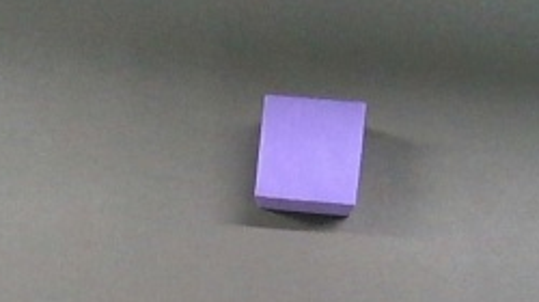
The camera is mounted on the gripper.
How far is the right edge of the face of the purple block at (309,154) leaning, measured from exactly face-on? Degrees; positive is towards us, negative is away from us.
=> 1
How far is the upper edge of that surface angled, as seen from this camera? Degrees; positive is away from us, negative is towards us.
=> 13
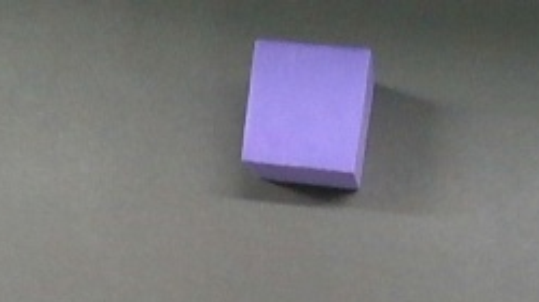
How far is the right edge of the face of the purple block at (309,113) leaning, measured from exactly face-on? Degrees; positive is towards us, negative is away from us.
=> 8
